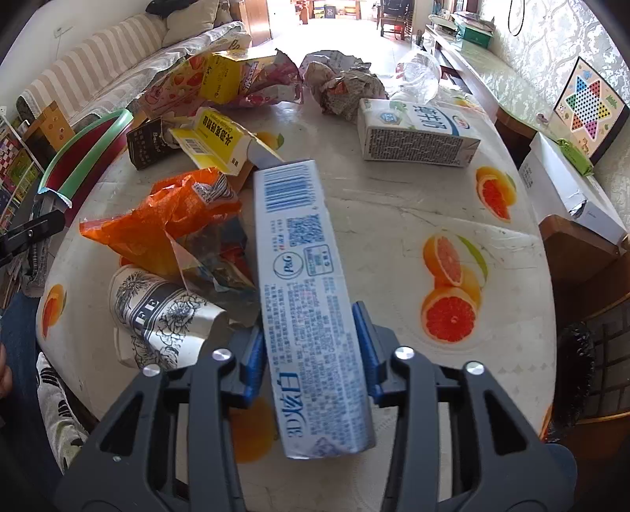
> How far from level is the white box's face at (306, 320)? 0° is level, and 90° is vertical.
1°
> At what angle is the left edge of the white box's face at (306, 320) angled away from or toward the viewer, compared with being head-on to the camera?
6° away from the viewer
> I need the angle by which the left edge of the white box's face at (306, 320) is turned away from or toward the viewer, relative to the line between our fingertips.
4° away from the viewer
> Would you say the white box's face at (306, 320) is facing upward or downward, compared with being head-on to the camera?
upward
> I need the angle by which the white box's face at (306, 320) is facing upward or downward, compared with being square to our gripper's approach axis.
45° upward
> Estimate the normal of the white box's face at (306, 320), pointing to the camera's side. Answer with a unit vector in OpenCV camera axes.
(-0.07, -0.46, -0.88)
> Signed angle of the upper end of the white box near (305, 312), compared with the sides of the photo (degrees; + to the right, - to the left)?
-9
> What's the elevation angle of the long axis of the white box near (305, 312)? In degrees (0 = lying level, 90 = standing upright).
1°
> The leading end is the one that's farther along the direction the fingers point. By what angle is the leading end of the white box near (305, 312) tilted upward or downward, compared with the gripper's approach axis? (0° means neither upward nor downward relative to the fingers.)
45° upward
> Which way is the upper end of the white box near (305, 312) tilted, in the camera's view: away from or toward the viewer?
away from the viewer
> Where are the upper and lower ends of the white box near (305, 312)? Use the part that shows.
(283, 163) and (331, 457)
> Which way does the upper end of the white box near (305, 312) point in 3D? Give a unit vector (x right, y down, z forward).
(-0.16, -0.87, 0.47)
